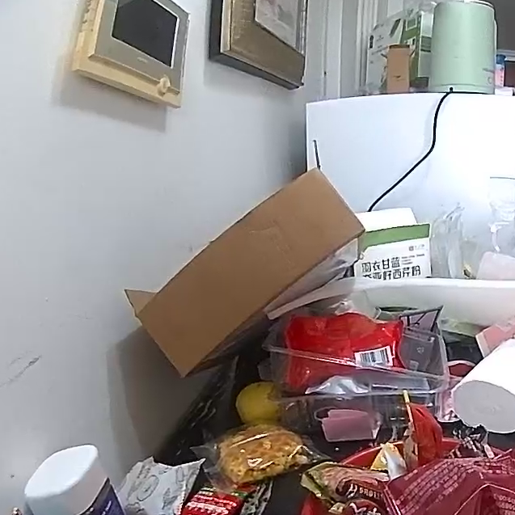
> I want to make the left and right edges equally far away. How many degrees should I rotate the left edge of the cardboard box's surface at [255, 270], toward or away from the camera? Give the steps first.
Normal (right, down, forward): x=-0.11, y=-0.07, z=-0.99
Result: Turn it 7 degrees toward the camera
